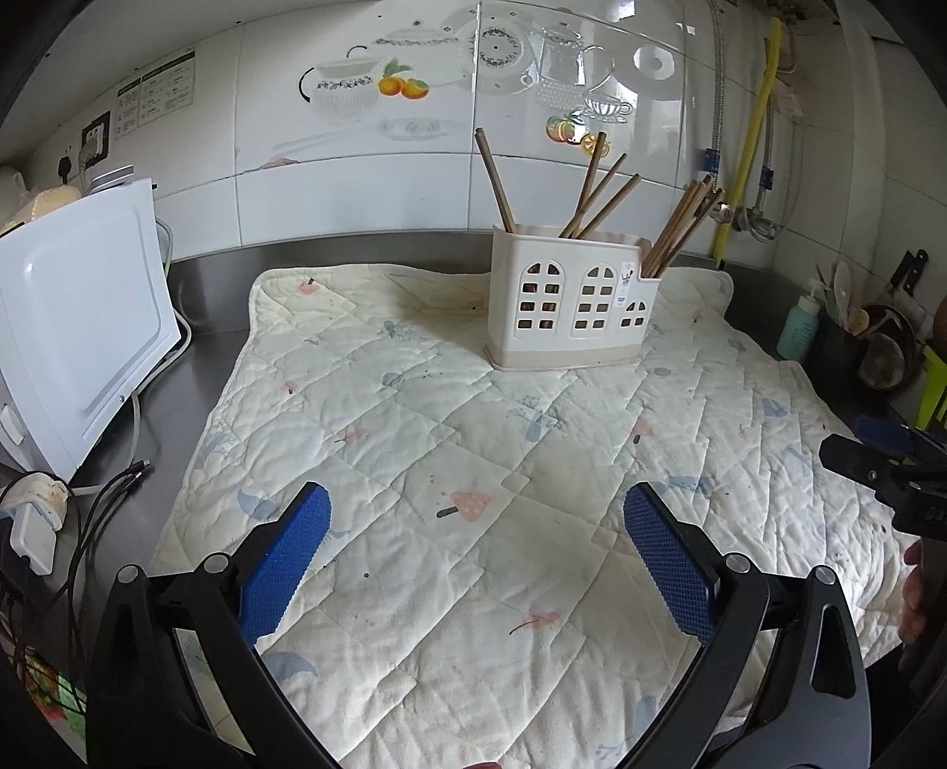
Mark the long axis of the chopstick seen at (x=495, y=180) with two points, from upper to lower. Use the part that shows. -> (x=477, y=128) and (x=512, y=233)
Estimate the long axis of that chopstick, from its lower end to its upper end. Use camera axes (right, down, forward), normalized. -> (-0.31, -0.77, -0.56)
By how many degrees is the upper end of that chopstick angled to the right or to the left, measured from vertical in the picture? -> left by 18 degrees
